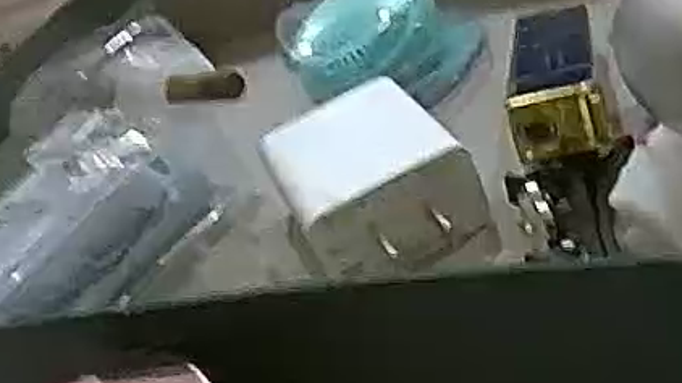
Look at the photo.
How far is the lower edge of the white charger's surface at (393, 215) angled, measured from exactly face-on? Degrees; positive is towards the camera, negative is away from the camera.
-17

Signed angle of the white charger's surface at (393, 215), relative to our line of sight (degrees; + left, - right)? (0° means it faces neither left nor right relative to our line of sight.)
-16

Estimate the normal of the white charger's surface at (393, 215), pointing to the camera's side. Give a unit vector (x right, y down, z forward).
[0.22, 0.26, -0.94]

